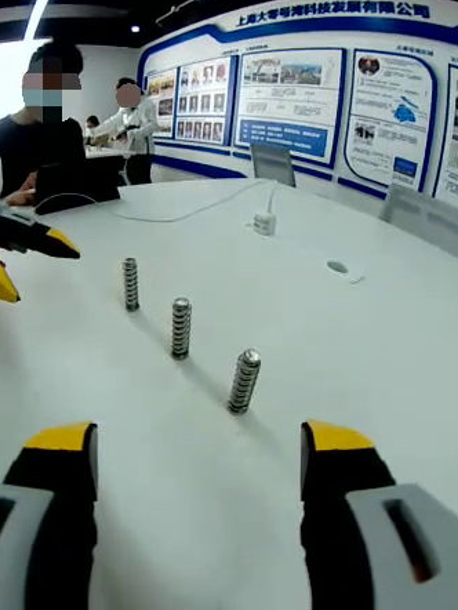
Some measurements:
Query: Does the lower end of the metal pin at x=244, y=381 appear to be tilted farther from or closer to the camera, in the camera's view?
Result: Farther from the camera.
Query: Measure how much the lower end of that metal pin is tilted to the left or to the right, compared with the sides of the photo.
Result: 14° to the left.
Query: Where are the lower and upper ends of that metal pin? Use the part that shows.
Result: x=236, y=414 and x=252, y=349
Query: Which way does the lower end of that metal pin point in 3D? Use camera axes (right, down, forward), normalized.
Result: x=-0.11, y=0.84, z=0.53
